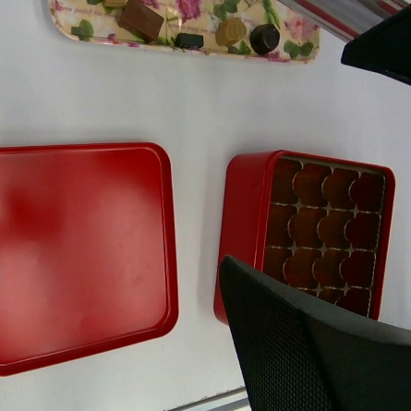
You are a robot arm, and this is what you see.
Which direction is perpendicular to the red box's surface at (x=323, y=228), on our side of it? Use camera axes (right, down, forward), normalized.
x=0.56, y=0.06, z=-0.83
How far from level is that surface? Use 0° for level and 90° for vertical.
2 degrees
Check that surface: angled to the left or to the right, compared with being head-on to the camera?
To the right
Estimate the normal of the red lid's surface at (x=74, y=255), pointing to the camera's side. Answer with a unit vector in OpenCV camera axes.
x=0.59, y=0.06, z=-0.80
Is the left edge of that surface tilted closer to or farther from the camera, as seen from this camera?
Closer to the camera
